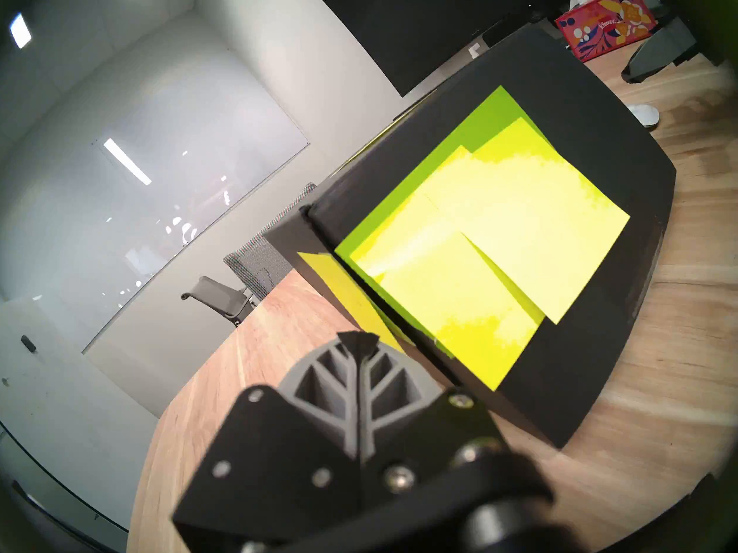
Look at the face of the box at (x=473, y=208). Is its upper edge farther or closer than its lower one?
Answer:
Farther.
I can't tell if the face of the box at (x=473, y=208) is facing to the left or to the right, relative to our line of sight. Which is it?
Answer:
Right.
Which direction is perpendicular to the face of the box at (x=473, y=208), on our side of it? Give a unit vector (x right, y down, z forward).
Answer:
(0.13, -0.21, -0.97)
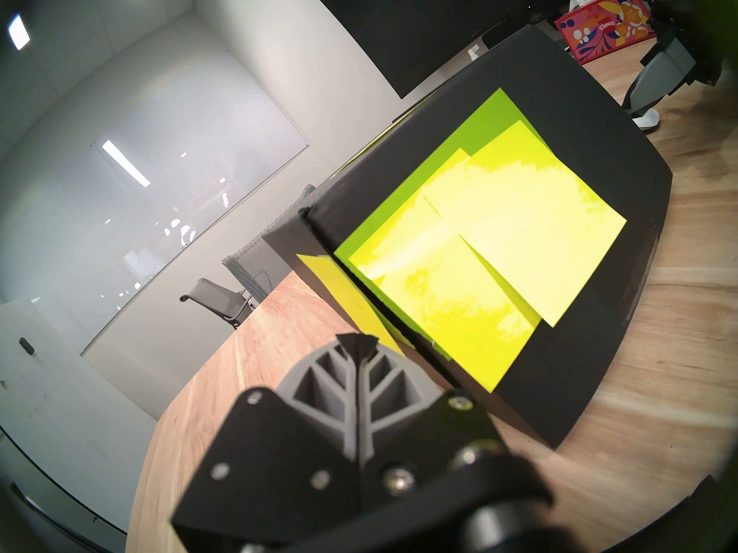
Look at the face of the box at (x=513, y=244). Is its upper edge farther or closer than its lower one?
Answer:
Farther.
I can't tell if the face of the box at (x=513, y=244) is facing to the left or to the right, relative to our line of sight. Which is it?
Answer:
Right.
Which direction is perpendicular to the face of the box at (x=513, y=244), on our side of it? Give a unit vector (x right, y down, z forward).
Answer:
(0.15, -0.11, -0.98)
